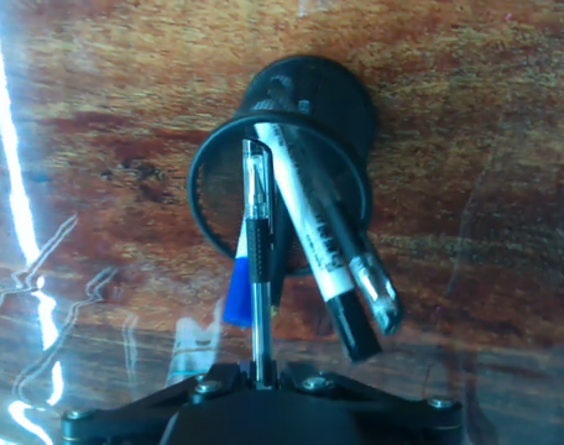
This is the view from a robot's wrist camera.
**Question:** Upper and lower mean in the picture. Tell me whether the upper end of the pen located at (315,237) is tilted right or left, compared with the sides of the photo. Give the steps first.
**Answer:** Ends: upper (264,120); lower (367,358)
Result: Left.

